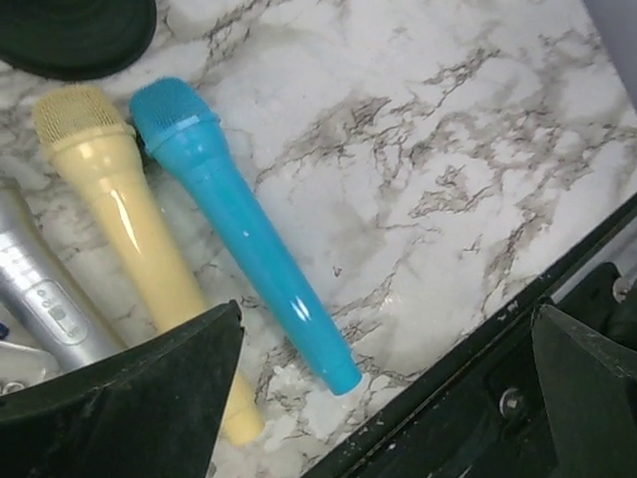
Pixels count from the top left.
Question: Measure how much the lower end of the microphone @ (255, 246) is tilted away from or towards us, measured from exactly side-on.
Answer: 4 degrees away from us

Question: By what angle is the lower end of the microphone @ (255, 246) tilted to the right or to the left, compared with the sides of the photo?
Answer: 34 degrees to the right

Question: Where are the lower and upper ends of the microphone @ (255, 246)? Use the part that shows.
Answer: (351, 389) and (148, 85)

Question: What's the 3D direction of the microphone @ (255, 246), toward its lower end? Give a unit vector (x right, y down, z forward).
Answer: (0.53, 0.84, 0.11)

